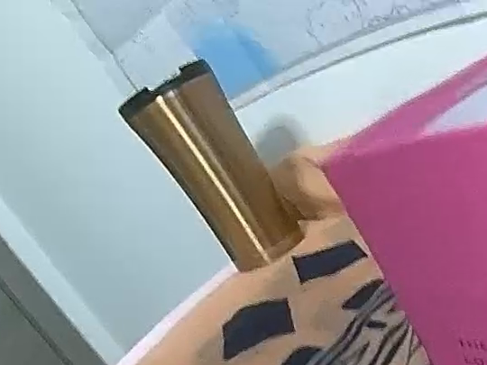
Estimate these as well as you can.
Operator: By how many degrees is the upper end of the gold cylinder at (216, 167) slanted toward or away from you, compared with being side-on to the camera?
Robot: 8 deg toward me
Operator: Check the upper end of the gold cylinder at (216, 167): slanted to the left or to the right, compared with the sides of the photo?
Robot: to the left
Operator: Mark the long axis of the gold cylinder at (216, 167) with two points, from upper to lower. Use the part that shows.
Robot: (152, 82) and (279, 257)
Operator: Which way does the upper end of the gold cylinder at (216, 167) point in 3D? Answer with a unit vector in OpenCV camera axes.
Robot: x=-0.54, y=-0.83, z=-0.18
